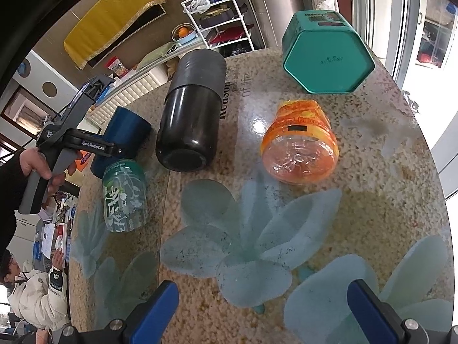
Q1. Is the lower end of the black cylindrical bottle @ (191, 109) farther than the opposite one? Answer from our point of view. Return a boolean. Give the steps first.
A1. Ends: lower (183, 171); upper (206, 49)
Axis, upper to lower (right, down, forward): (-0.01, 0.94, -0.35)
Result: False

